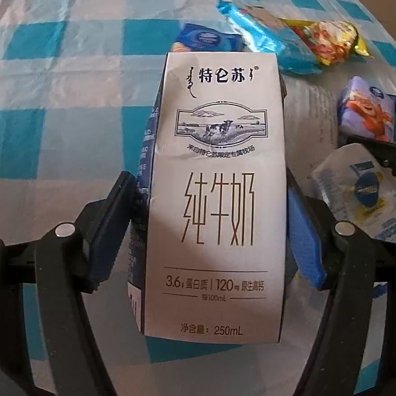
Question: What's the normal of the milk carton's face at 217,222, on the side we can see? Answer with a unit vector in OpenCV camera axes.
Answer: x=-0.07, y=-0.19, z=-0.98

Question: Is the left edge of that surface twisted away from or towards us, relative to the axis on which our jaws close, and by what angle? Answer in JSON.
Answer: {"direction": "away", "degrees": 3}

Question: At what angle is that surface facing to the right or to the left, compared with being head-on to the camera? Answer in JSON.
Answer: {"direction": "none", "degrees": 0}

